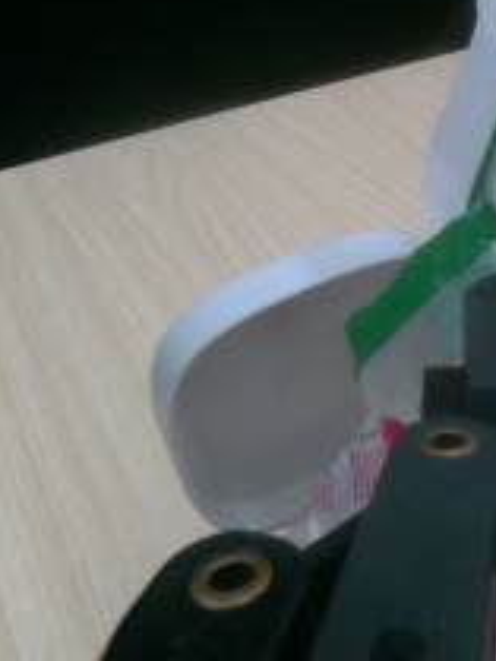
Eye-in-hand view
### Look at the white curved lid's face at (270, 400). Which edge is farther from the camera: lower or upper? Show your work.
Normal (right, down, forward): [0.43, 0.61, -0.66]
Result: Lower

